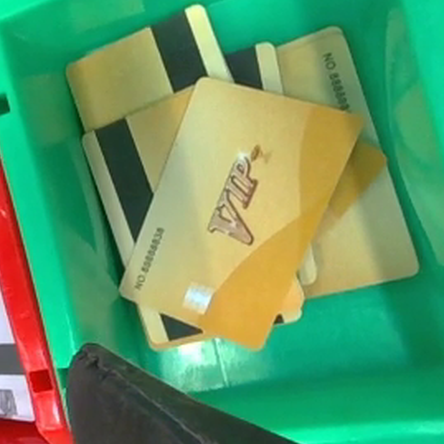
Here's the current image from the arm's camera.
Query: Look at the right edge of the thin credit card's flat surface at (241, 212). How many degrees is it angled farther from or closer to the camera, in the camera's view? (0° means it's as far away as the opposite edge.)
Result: 5 degrees closer.
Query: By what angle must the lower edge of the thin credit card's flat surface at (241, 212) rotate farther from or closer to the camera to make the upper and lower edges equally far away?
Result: Turn it 2 degrees closer to the camera.
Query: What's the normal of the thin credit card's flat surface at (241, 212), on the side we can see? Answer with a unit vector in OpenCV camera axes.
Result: [-0.12, 0.04, -0.99]
